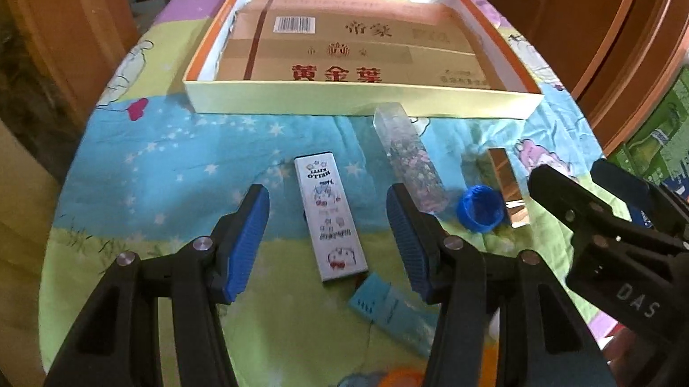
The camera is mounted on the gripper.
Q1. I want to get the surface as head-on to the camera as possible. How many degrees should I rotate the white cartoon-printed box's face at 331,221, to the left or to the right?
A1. turn it 4° to the left

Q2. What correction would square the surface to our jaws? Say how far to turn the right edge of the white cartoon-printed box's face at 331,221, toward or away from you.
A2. turn it 3° toward me

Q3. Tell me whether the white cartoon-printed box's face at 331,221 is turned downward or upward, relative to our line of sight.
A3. upward

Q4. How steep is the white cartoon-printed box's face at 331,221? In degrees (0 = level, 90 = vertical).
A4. 1°

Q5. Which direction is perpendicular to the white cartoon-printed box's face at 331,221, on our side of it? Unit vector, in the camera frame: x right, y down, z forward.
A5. (0.11, -0.43, -0.90)

